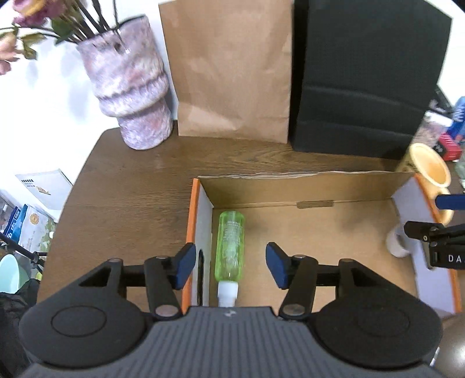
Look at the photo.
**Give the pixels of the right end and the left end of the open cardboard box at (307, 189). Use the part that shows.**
(412, 184) and (200, 195)

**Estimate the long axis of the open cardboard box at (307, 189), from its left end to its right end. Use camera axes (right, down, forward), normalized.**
(1.00, -0.05, -0.05)

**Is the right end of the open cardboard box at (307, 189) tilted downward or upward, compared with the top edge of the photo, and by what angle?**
Up by 3 degrees

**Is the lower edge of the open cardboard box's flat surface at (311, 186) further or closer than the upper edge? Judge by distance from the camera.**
Further

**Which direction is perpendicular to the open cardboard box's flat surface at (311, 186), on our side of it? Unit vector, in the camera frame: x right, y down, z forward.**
(0.01, 0.80, -0.60)

